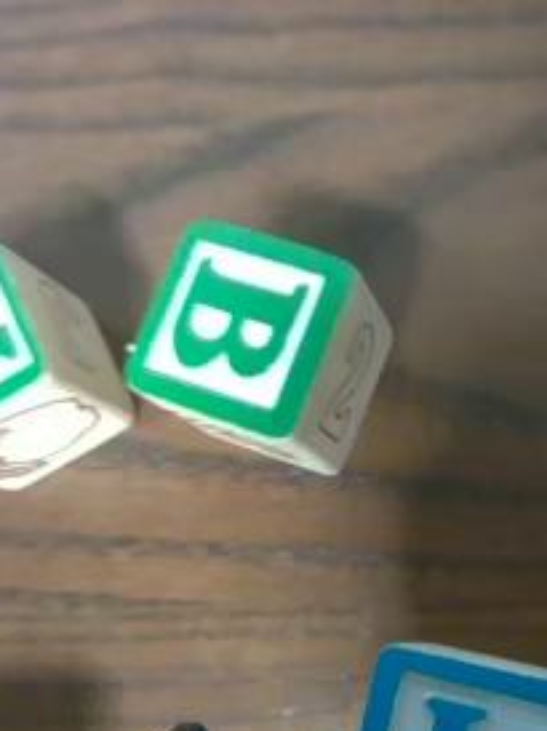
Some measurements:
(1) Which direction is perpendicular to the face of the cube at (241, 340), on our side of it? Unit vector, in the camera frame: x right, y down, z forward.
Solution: x=-0.32, y=-0.31, z=-0.89
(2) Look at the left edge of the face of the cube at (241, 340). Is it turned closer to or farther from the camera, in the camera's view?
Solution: Farther.
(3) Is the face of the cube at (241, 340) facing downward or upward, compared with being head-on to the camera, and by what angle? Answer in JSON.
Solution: {"direction": "up", "degrees": 21}
